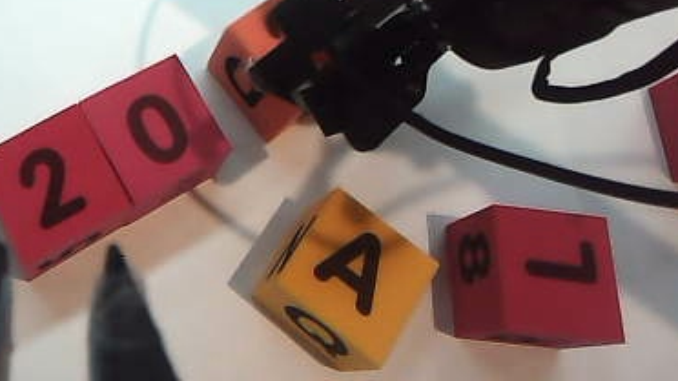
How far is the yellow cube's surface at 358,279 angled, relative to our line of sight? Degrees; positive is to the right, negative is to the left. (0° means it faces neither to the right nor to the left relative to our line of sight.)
18
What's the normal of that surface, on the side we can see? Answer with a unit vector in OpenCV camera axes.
(0.29, -0.22, -0.93)
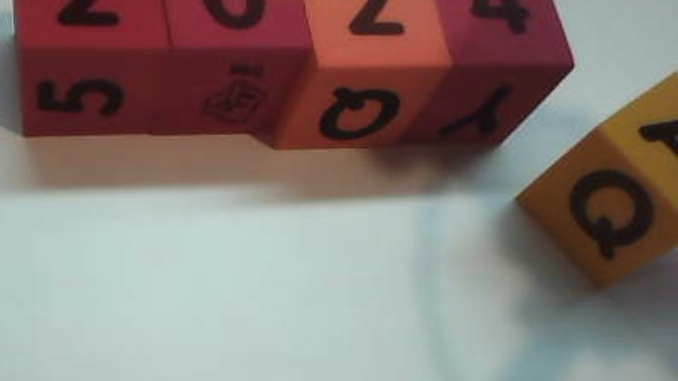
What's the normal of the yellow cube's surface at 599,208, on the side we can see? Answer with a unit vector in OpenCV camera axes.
(-0.70, 0.40, -0.59)
